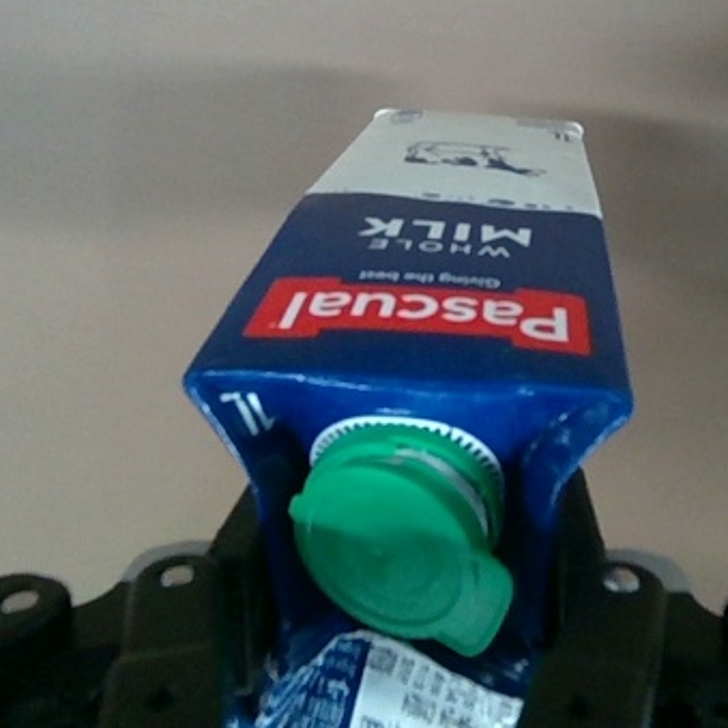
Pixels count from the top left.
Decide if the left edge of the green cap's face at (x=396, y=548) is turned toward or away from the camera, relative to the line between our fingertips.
away from the camera
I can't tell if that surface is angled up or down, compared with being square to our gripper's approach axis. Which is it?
down
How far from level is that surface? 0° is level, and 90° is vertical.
12 degrees
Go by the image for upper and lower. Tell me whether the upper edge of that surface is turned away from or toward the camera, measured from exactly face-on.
toward the camera
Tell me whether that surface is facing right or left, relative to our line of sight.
left
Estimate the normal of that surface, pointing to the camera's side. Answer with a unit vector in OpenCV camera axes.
x=-0.32, y=0.48, z=-0.82
